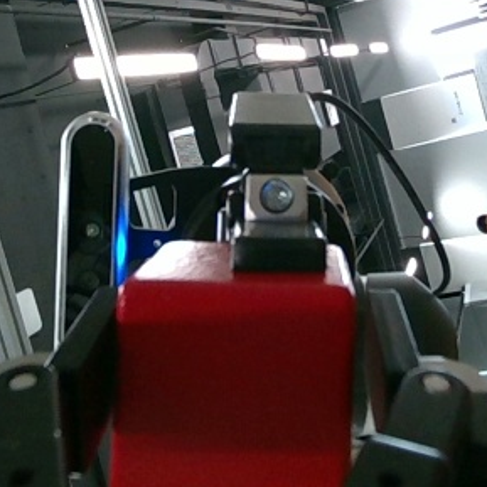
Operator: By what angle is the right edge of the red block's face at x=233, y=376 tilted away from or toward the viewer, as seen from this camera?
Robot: toward by 6 deg
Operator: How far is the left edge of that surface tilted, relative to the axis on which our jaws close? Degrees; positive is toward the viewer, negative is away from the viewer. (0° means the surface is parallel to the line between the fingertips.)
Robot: -1
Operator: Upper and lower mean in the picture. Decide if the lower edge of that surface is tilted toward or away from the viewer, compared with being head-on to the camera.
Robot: away
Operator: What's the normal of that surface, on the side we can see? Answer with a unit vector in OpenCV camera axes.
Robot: (-0.08, 0.20, -0.98)
